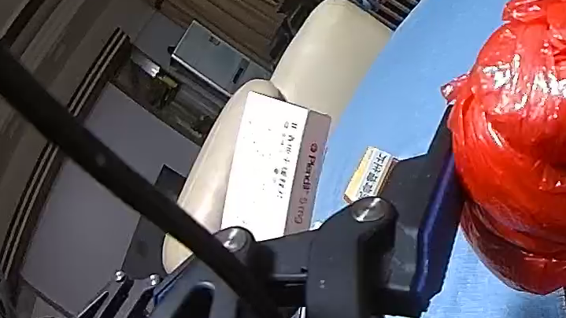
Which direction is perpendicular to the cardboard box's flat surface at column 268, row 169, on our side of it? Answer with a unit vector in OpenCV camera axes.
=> (-0.75, -0.11, -0.65)
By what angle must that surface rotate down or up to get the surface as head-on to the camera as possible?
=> Turn it down by 9°
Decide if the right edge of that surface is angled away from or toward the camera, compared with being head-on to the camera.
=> Toward
